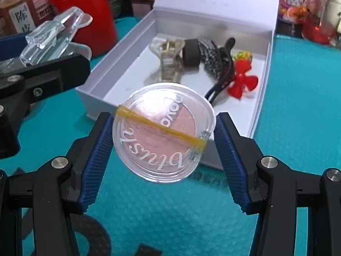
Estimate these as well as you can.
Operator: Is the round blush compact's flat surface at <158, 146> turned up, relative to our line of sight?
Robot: Yes
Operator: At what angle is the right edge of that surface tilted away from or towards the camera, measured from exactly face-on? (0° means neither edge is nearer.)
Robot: 0°
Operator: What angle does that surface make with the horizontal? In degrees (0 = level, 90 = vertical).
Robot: 16°
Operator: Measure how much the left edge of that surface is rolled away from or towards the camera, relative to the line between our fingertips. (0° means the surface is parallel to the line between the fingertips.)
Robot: Towards by 1°
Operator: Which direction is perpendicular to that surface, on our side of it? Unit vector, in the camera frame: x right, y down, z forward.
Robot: x=0.05, y=-0.32, z=-0.95
